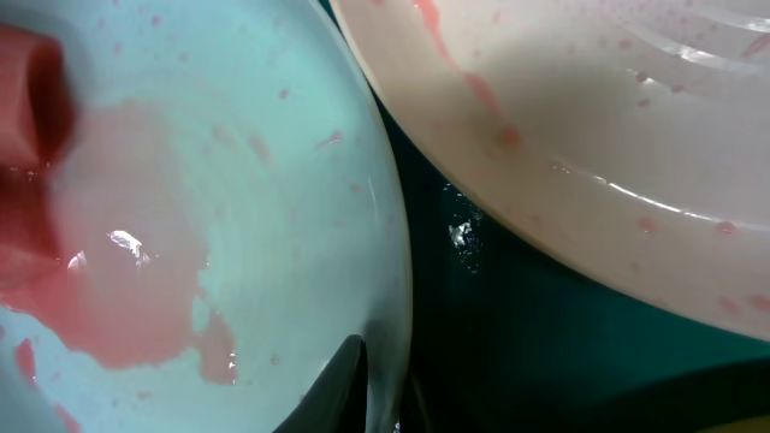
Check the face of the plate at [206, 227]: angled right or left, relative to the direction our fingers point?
Left
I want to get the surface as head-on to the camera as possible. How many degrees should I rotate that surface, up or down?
Turn it up by 5°
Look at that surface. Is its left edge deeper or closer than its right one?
Deeper
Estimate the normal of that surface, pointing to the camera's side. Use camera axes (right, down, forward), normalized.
[-0.30, 0.04, -0.95]
